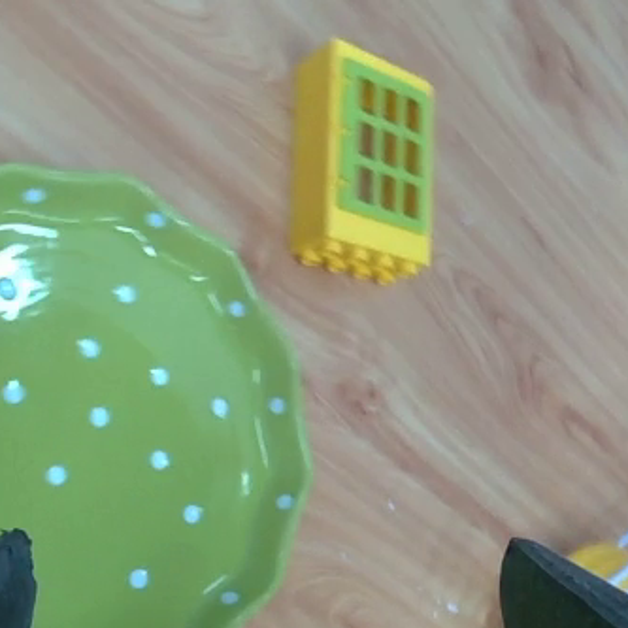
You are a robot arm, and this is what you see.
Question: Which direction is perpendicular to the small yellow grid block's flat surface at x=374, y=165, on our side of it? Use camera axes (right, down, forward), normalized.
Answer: [0.59, -0.18, -0.79]

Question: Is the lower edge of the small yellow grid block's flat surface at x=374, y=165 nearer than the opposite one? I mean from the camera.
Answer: yep

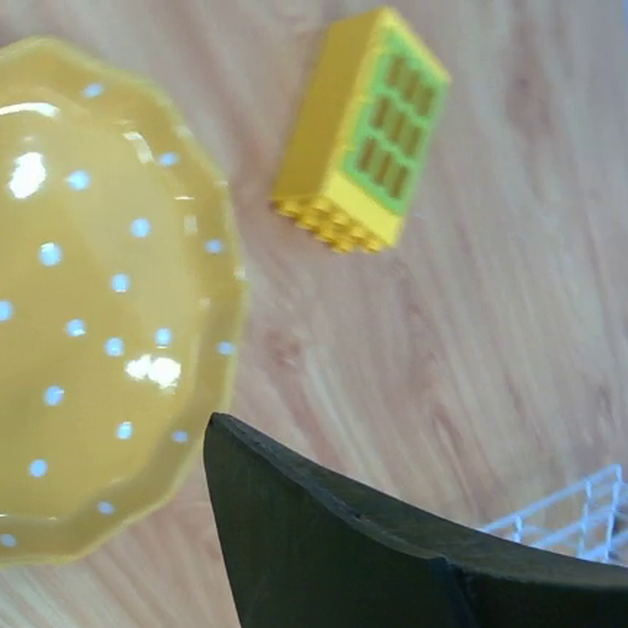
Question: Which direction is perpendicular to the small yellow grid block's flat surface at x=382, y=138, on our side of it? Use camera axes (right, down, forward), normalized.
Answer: [0.79, 0.10, -0.61]

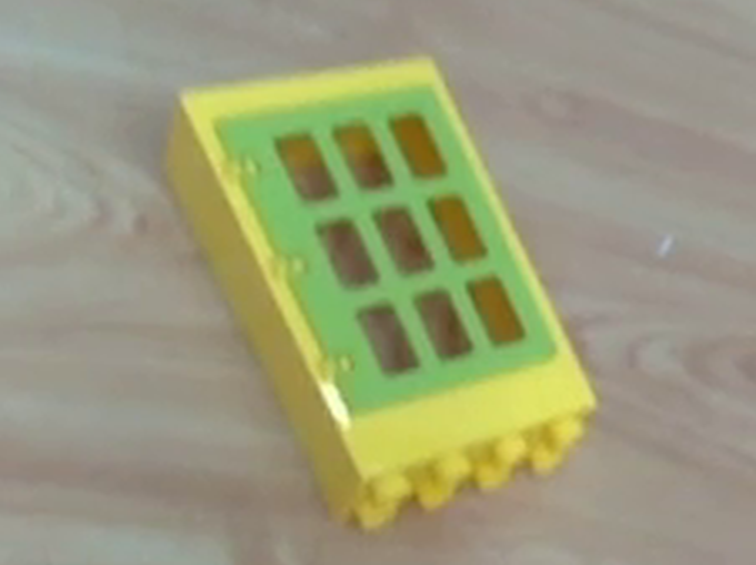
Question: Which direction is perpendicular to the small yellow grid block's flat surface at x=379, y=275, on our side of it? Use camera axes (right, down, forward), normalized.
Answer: [0.23, -0.45, -0.87]

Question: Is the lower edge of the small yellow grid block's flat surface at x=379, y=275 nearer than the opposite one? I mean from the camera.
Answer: yep

